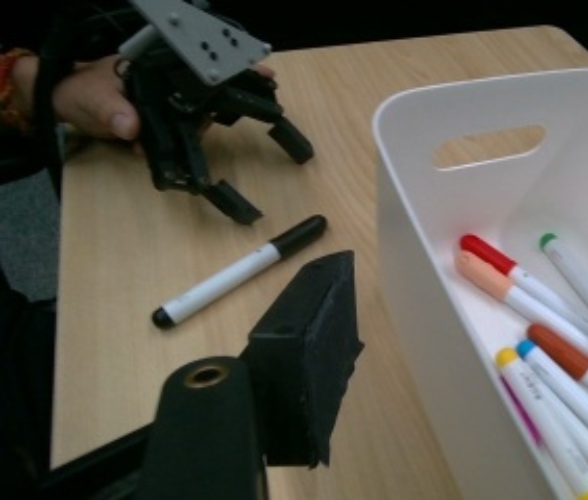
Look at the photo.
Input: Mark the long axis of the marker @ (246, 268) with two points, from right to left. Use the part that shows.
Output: (326, 221) and (153, 322)
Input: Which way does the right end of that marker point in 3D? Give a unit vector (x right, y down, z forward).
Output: (0.82, -0.51, 0.26)
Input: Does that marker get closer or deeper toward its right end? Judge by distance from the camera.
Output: Deeper.
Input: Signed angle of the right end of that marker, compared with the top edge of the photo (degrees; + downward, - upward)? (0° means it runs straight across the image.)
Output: -30
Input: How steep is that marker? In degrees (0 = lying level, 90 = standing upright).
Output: 0°.
